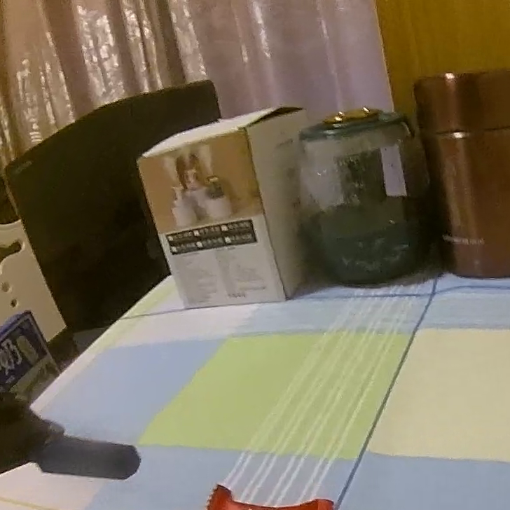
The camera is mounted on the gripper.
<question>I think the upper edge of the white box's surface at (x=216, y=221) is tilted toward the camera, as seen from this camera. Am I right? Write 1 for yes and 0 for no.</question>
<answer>1</answer>
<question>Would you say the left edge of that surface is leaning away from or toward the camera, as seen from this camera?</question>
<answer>Away.</answer>
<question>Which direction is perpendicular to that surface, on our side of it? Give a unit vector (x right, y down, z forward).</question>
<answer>[-0.48, 0.36, -0.80]</answer>
